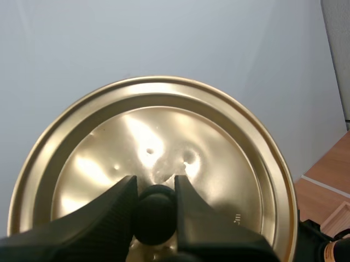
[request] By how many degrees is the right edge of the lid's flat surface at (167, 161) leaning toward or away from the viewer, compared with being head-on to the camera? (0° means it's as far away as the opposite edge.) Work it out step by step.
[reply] Normal (right, down, forward): x=-0.01, y=-0.12, z=-0.99
Result: Toward by 2 deg
